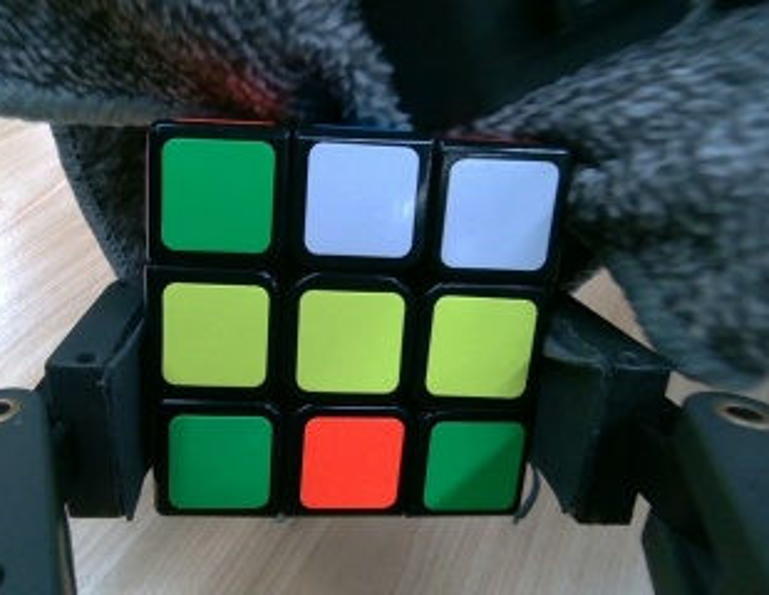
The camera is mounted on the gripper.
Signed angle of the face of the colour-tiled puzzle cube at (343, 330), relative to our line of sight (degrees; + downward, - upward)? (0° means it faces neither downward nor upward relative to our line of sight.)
14

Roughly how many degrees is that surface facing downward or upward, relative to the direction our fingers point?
Upward by 7°

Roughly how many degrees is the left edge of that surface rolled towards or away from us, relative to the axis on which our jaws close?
Away from us by 1°

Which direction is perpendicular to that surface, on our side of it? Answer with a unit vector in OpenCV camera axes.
x=0.18, y=0.18, z=-0.97

